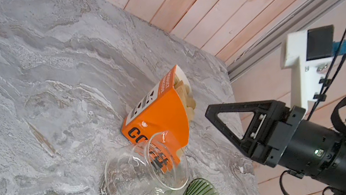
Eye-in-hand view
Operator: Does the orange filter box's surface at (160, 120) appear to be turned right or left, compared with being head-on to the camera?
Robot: Left
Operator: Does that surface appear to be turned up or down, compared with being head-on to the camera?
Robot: Down
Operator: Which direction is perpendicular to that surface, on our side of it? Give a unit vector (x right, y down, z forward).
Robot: [-0.18, 0.48, -0.86]
